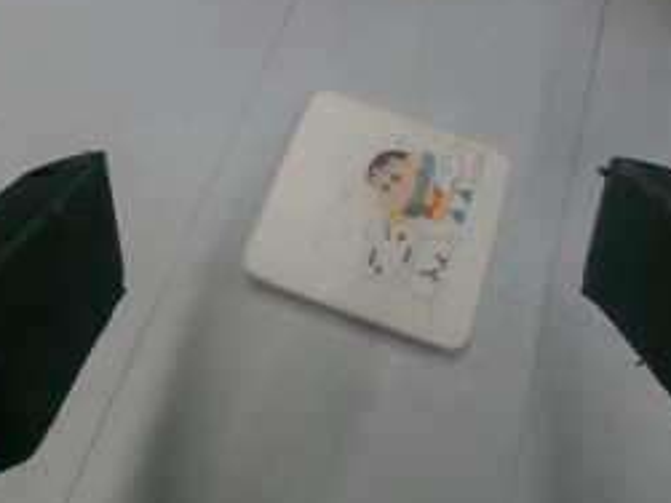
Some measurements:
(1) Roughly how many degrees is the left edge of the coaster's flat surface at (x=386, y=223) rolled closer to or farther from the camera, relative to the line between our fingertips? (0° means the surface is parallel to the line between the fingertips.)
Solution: closer by 4 degrees
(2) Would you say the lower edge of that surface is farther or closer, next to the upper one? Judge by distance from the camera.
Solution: closer
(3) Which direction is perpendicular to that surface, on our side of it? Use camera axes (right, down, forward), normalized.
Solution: (0.10, -0.35, -0.93)
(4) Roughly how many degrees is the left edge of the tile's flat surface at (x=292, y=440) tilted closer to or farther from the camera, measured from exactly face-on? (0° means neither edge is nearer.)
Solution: closer by 3 degrees
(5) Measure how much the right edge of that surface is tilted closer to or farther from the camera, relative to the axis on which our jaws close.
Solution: farther by 6 degrees
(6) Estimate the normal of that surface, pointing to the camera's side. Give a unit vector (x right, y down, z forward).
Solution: (0.13, -0.34, -0.93)
